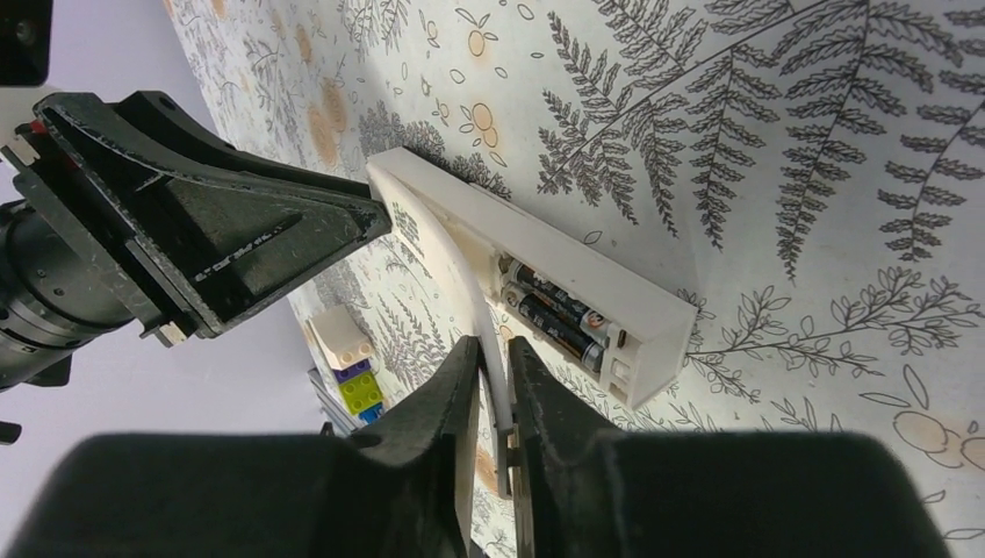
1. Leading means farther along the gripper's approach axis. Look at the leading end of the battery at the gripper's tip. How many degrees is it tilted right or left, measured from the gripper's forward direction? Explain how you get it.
Ends: left [504, 287]; right [604, 364]
Axis, right to left (right, down, forward): (-0.60, -0.47, 0.65)
Fingers: (0.01, -0.76, 0.65)
Result: 38° left
